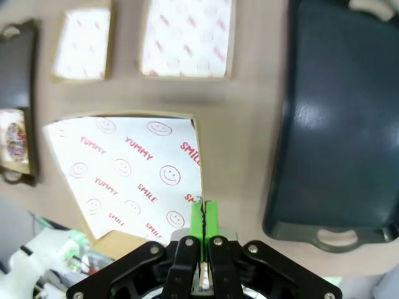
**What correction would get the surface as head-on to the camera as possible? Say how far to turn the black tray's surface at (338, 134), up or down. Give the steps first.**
Normal (right, down, forward): [-0.19, 0.24, -0.95]
Result: turn it up by 11°

